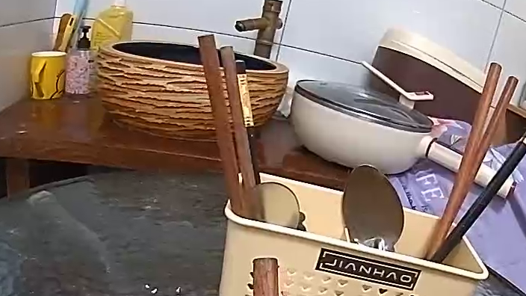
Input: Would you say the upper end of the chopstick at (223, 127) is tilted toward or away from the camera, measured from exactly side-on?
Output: Toward the camera
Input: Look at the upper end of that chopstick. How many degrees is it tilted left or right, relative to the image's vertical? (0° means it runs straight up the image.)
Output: Left by 11 deg
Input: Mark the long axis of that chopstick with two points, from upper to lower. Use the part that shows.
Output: (206, 34) and (241, 220)
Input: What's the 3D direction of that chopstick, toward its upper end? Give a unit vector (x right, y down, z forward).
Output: (-0.14, -0.94, -0.32)
